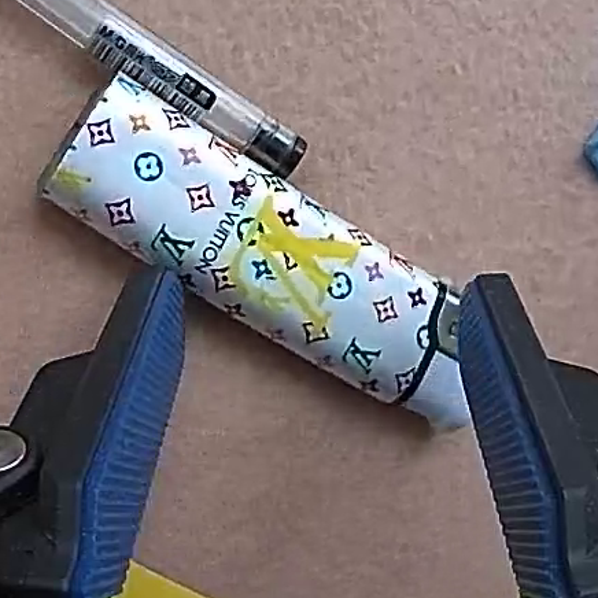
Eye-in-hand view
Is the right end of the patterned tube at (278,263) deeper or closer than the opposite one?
Deeper.
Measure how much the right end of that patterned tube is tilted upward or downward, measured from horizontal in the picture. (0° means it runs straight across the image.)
Down by 34 degrees.
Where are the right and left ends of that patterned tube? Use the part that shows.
(484,396) and (78,121)
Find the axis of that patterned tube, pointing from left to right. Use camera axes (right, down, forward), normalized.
[0.80, 0.54, 0.28]
